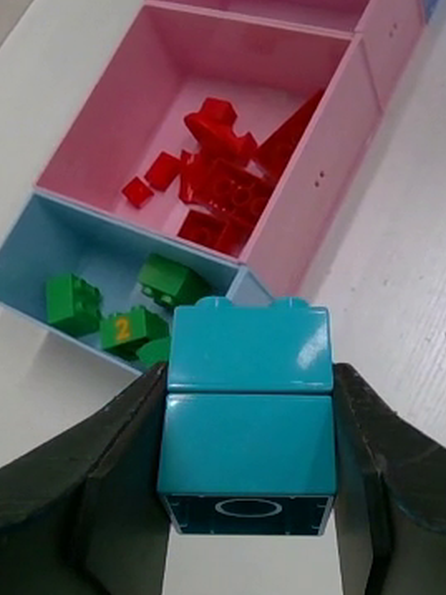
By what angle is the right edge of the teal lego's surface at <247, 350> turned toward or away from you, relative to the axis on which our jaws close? 0 degrees
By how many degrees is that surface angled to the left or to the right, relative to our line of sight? To the left by 3 degrees
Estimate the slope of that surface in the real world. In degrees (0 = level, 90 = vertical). 21 degrees
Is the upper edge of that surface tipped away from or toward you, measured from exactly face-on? Away from me
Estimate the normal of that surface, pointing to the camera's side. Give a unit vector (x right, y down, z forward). x=-0.08, y=-0.53, z=-0.85
